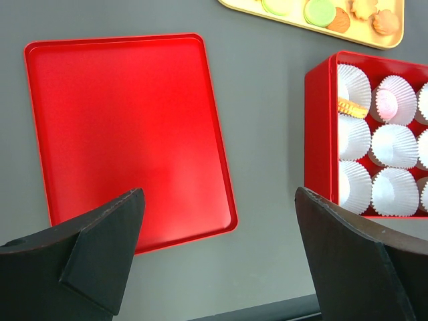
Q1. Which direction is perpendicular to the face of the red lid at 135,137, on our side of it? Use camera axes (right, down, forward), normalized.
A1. (0.23, -0.09, -0.97)

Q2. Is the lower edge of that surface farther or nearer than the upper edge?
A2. nearer

